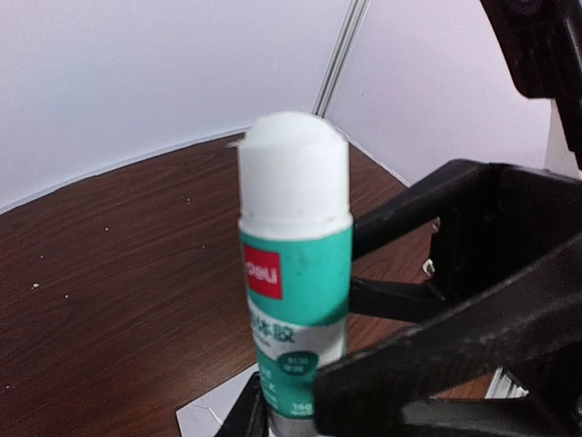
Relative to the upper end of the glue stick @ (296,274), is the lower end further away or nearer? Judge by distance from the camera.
further away
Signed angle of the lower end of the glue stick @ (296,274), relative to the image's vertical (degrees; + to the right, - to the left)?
-1
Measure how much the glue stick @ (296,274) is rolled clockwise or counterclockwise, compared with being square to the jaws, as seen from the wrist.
CW by 1 degree
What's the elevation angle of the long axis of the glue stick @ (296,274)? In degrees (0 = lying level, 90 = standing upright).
59 degrees
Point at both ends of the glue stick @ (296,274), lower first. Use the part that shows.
(293,436) and (299,112)
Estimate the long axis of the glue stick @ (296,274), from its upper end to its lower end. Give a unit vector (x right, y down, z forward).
[-0.01, 0.96, 0.28]
